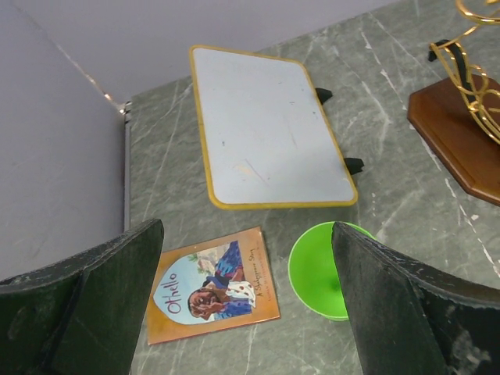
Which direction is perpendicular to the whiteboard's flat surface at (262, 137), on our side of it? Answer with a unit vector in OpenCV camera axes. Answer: (0.31, -0.52, -0.79)
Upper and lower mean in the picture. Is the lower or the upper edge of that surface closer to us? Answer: Lower.
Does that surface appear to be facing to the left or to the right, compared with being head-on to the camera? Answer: Right.
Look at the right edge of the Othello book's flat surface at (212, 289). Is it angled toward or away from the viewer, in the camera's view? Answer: Toward.
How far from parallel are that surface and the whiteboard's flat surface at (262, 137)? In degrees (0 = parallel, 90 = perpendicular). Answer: 34°.
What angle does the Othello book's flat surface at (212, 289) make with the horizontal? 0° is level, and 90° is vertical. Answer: 3°.
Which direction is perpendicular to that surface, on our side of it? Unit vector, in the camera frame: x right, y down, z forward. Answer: (-0.25, -0.38, -0.89)
